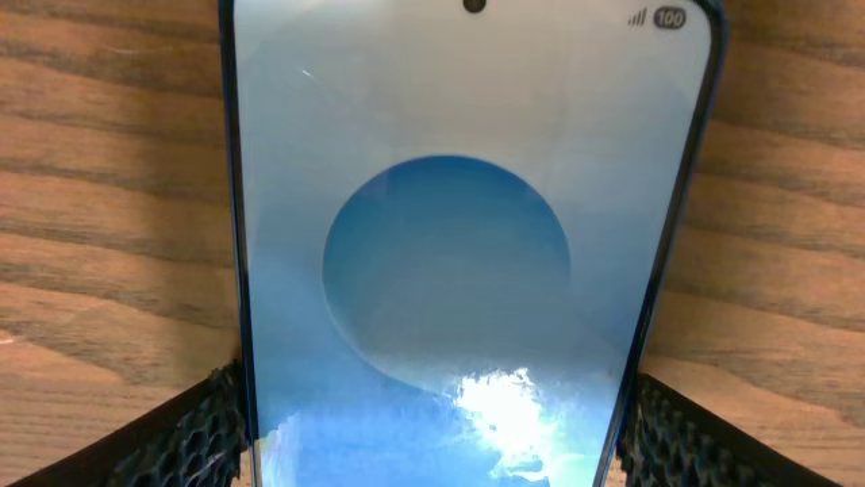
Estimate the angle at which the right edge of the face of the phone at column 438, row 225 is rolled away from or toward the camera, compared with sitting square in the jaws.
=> 0 degrees.
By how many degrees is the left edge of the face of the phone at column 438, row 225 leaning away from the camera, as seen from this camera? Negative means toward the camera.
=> -1
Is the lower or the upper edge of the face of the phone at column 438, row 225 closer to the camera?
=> Upper.
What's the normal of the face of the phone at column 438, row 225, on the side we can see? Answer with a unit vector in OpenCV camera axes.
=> (0.00, 0.35, -0.94)
